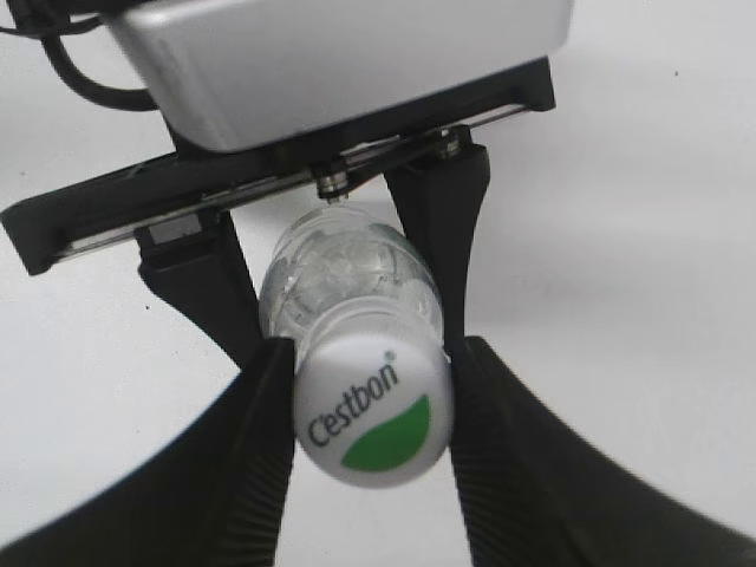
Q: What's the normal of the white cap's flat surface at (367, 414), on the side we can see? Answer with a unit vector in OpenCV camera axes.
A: (-0.13, 0.21, -0.97)
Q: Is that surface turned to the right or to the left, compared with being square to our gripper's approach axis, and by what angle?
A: 9° left
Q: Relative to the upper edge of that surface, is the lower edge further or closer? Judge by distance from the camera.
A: further
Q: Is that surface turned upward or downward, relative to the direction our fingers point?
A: up
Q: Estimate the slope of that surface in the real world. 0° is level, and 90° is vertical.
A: 15°
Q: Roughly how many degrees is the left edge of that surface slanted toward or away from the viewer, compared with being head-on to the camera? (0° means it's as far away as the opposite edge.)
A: 9° away
